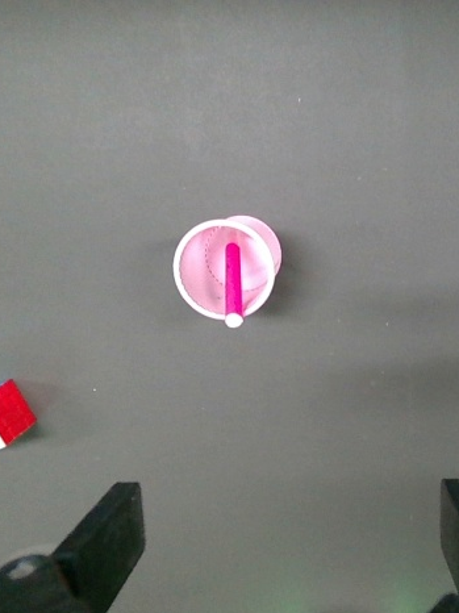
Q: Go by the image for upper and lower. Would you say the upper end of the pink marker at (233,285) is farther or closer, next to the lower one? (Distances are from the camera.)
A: Farther.
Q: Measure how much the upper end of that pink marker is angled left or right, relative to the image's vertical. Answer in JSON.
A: {"direction": "left", "degrees": 2}
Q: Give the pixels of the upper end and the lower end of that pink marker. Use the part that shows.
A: (232,242) and (234,326)
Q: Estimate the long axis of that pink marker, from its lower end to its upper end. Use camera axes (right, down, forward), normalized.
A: [-0.02, -0.76, 0.65]
